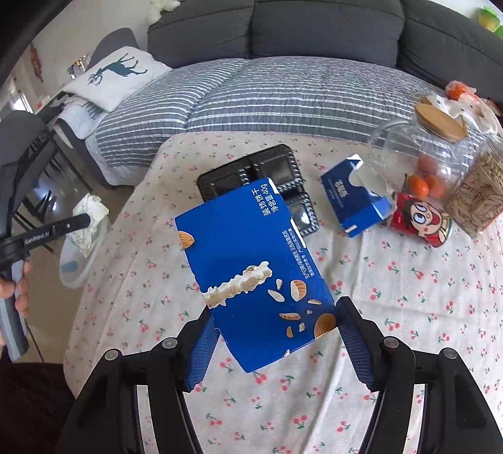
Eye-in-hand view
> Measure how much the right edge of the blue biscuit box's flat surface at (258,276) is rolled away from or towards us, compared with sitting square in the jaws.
Away from us by 4°
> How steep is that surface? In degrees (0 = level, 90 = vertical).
17°
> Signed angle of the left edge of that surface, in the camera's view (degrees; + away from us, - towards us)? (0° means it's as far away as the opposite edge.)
2
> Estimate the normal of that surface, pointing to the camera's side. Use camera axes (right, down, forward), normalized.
(-0.06, -0.31, -0.95)
